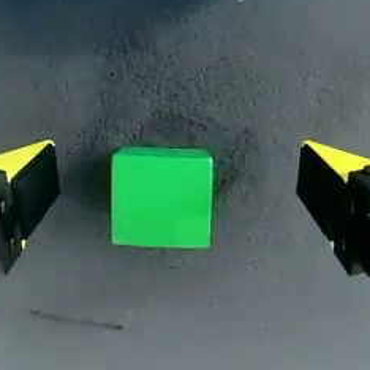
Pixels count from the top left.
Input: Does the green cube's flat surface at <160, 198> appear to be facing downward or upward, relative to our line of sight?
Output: Downward
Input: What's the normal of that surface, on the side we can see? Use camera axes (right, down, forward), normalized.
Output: (0.09, 0.22, -0.97)
